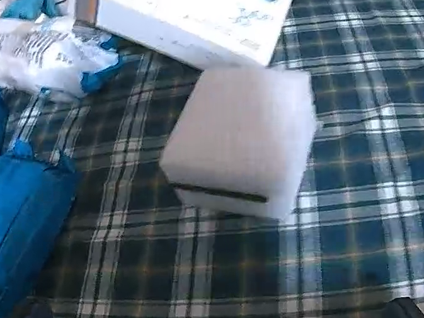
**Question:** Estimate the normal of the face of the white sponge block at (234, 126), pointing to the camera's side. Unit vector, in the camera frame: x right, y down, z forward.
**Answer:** (-0.22, -0.55, -0.81)

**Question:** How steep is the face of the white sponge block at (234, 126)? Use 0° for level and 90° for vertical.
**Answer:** 3 deg

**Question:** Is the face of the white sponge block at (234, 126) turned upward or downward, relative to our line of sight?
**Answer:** up

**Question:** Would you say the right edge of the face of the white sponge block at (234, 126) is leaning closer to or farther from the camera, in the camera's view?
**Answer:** closer

